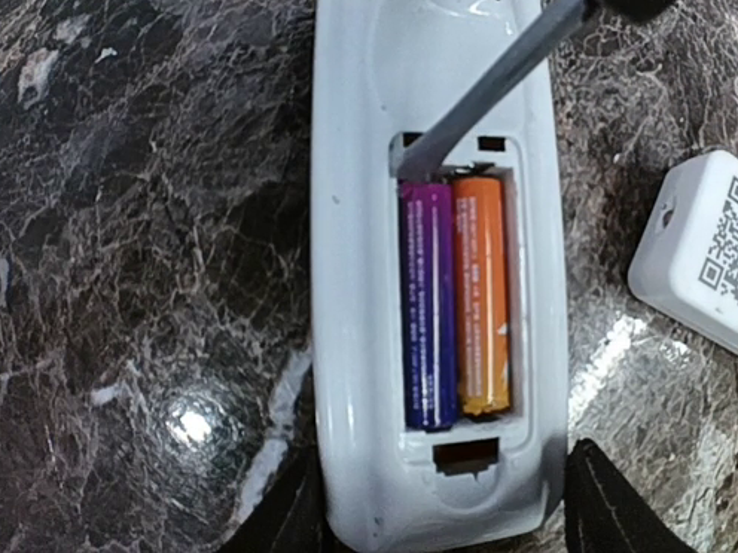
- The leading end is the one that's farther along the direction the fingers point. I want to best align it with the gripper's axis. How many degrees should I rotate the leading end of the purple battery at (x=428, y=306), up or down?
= turn it 57 degrees down
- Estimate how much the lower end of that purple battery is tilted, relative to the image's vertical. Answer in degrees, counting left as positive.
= -2
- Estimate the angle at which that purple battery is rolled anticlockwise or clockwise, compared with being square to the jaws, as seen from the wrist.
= 1 degree anticlockwise
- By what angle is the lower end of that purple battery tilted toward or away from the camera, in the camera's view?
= 4 degrees away from the camera
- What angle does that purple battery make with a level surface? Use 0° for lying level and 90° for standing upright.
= 1 degree
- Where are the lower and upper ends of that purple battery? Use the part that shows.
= (x=432, y=430) and (x=424, y=183)
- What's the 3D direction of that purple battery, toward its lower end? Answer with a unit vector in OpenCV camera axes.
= x=0.02, y=1.00, z=0.00
